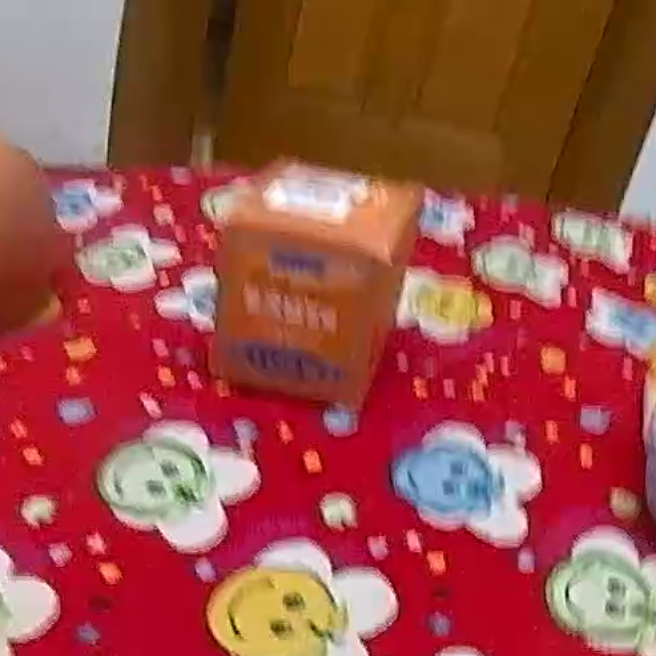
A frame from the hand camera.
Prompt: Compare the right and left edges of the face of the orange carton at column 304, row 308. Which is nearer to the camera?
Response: the right edge

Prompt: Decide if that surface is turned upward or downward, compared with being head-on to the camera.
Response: downward

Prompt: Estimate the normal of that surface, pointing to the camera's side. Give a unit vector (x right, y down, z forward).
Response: (-0.28, 0.45, -0.85)

